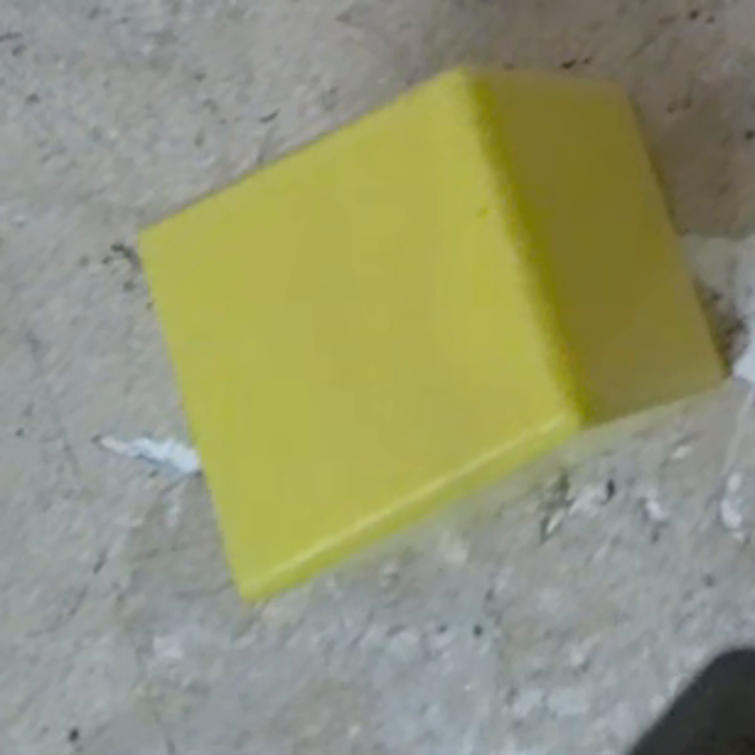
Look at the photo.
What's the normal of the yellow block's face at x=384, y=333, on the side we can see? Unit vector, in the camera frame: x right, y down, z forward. (-0.52, 0.09, -0.85)
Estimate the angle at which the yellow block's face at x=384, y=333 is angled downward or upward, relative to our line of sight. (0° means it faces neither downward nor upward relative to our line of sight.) down by 4 degrees
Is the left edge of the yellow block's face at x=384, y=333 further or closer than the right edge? further
